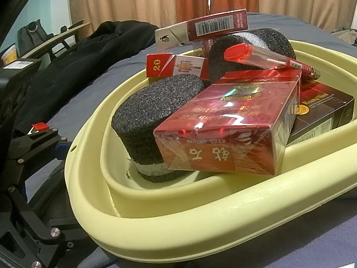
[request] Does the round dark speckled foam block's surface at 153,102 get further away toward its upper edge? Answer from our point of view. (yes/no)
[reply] yes
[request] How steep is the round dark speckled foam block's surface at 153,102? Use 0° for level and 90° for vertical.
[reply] 4 degrees
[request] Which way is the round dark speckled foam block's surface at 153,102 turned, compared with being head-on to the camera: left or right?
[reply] left
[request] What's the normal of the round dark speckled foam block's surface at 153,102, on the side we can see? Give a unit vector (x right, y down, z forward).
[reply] [-0.32, -0.75, -0.58]
